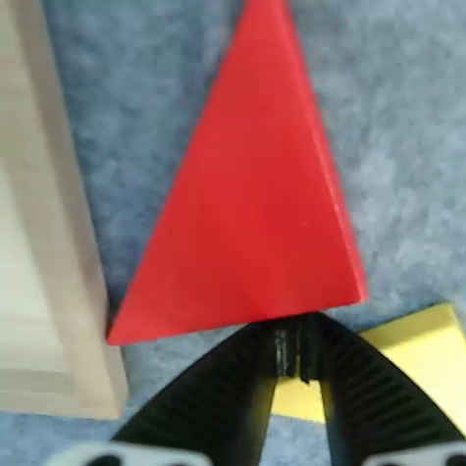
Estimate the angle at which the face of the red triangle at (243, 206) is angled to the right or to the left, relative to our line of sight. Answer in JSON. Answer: {"direction": "left", "degrees": 15}
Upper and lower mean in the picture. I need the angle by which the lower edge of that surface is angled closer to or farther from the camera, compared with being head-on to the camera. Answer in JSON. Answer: {"direction": "farther", "degrees": 28}
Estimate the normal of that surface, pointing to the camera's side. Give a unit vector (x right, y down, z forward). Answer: (-0.25, 0.51, -0.82)
